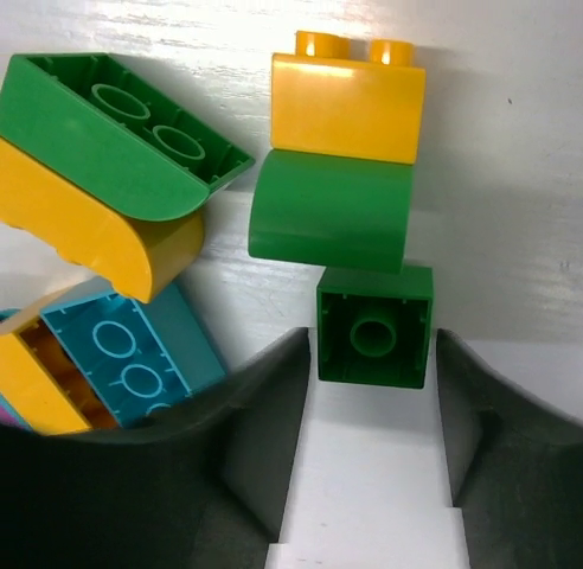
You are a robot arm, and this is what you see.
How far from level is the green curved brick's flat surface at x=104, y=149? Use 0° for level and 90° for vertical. 1 degree.
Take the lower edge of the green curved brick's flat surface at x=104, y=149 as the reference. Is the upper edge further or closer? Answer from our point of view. Closer.
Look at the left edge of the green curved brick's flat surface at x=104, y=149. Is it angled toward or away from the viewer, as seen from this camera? Away.
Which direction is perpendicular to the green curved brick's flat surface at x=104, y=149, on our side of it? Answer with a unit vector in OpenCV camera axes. [-0.23, 0.43, -0.87]
